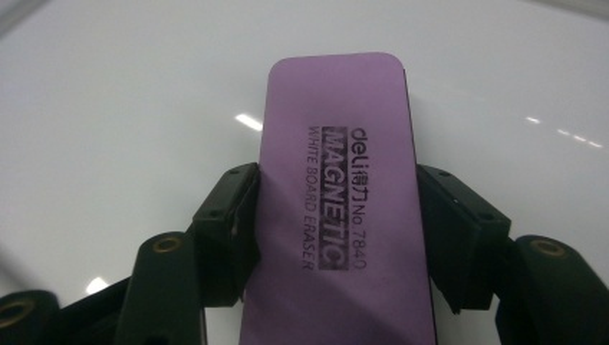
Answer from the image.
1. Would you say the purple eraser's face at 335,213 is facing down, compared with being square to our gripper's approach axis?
no
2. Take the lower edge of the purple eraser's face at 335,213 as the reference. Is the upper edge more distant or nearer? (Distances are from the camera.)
more distant
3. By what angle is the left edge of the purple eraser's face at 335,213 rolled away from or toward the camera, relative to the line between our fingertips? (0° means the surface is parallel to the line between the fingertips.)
away from the camera by 7°
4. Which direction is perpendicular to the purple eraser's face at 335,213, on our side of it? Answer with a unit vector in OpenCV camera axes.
x=-0.11, y=-0.35, z=-0.93
